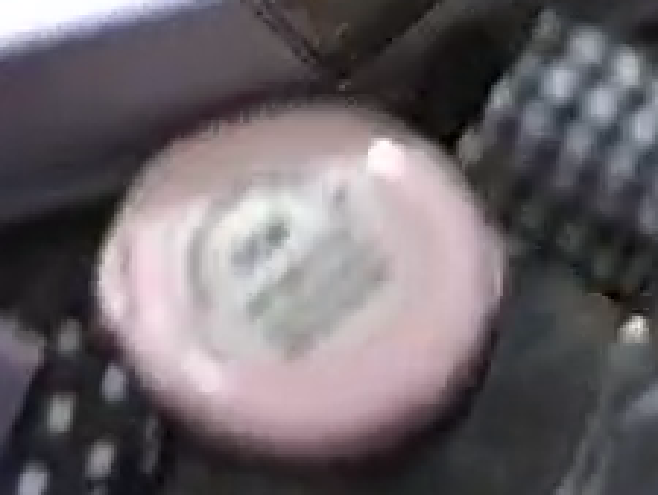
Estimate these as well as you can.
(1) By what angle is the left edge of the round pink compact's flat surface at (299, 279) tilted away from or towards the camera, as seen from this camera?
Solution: 6° away from the camera
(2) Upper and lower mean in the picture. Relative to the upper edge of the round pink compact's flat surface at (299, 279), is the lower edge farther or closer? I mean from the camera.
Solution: Closer
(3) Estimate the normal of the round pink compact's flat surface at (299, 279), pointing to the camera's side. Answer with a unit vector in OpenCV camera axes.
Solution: [-0.10, -0.16, -0.98]
